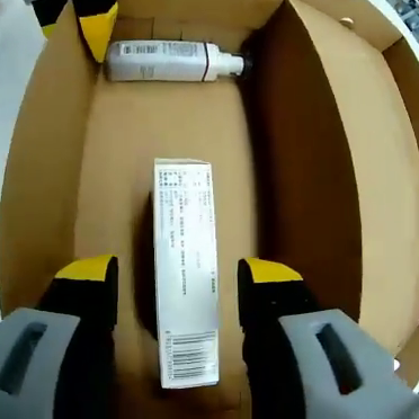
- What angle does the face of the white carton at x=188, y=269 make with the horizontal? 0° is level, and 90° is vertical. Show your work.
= Normal (right, down, forward): (0.23, -0.12, -0.97)
Up: (0.23, -0.11, -0.97)
Result: 1 deg
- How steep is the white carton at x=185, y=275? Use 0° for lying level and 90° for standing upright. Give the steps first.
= Ends: upper x=181, y=158; lower x=187, y=388
Axis, lower to upper (right, down, forward): (-0.06, -0.99, 0.11)
Up: (0.23, -0.11, -0.97)
Result: 1 deg
